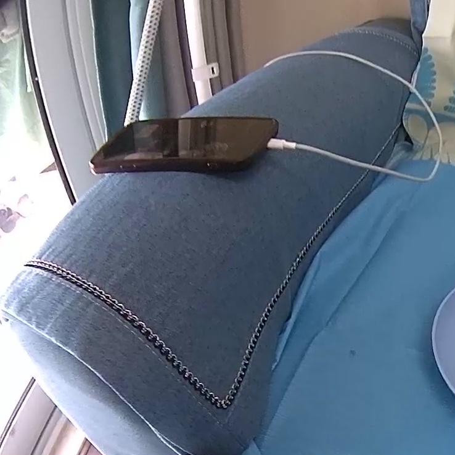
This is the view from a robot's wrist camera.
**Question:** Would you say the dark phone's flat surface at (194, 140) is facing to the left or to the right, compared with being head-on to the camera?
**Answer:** To the left.

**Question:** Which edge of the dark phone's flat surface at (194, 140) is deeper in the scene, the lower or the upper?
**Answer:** The upper edge.

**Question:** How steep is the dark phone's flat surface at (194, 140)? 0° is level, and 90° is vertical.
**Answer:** 9°.

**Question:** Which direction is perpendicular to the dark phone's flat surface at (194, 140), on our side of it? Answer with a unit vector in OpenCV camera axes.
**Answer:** (-0.15, -0.77, -0.62)

